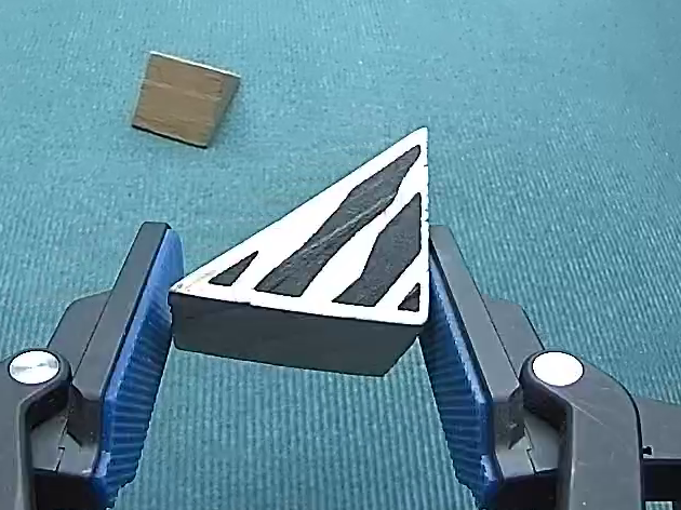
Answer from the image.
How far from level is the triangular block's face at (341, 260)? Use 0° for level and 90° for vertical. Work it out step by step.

Normal (right, down, forward): (0.13, -0.54, -0.83)
Up: (0.14, -0.53, -0.83)
Result: 1 degree.

